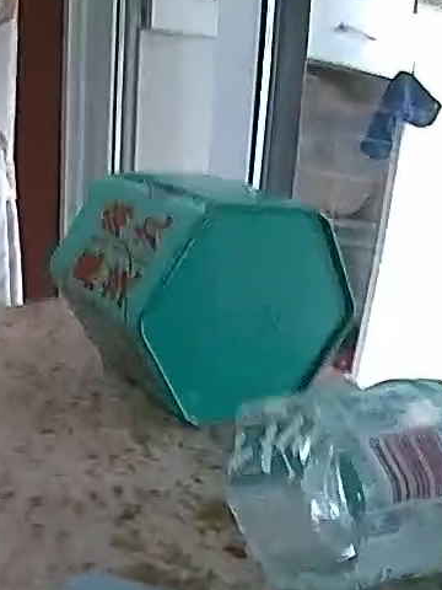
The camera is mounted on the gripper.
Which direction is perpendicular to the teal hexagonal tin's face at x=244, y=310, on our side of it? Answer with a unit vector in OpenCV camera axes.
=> [0.54, 0.26, -0.80]
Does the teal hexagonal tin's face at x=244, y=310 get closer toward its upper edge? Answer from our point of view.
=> Yes.
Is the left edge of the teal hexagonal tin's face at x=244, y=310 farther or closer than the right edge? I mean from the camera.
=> Closer.
